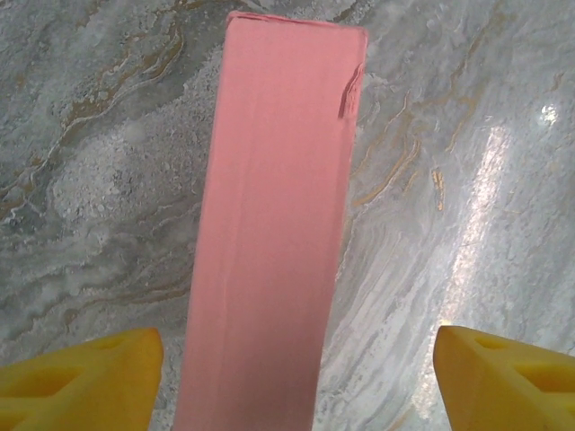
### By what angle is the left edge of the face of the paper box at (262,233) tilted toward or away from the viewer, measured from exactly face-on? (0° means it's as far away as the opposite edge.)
away by 5°

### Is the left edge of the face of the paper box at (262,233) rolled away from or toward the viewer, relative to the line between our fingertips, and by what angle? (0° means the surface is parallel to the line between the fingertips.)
0°

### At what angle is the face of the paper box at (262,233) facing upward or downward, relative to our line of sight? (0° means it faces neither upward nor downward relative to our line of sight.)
down by 4°

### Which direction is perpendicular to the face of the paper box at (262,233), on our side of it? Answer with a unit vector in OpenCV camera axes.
x=-0.02, y=0.02, z=-1.00

